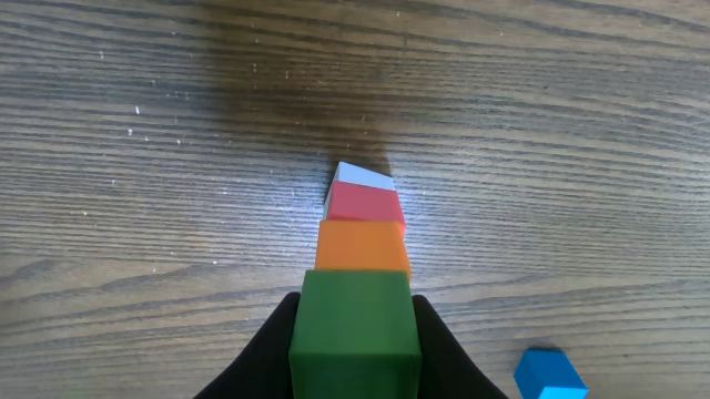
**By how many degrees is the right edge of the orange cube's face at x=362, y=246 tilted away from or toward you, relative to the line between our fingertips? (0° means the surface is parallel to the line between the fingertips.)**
toward me by 2 deg

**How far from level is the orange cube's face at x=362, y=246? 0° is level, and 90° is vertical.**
86 deg

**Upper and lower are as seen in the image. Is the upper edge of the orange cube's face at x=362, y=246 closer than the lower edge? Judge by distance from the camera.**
no

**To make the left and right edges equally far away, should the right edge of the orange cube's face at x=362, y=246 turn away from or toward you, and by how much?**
0 deg

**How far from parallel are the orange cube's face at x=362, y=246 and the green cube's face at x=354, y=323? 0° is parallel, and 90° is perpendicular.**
3 deg

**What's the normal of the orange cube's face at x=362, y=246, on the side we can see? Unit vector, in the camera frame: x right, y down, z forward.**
(-0.01, -0.87, -0.50)

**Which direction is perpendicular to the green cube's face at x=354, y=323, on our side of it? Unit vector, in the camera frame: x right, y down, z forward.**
(0.04, -0.85, -0.52)

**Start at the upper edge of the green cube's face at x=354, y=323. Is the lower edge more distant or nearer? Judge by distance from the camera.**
nearer

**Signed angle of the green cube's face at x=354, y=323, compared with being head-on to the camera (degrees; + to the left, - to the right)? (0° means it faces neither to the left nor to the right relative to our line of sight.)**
-3

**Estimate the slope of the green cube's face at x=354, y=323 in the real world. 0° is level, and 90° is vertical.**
84 deg

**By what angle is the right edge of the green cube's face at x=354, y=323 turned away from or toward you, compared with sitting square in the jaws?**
away from me by 1 deg

